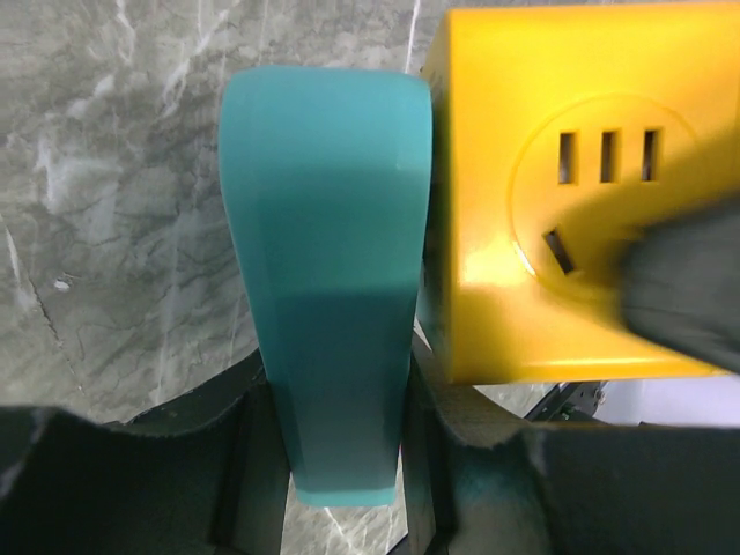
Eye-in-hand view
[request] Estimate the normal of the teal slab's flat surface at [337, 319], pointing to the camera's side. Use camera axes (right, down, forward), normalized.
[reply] (0.04, 0.64, -0.77)
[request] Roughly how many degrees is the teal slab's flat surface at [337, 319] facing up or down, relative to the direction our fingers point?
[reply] 10° up.
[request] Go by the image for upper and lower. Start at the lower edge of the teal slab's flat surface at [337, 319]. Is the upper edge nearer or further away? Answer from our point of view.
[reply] Nearer.
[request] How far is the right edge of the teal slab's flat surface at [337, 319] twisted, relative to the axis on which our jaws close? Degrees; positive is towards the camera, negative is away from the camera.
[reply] -3
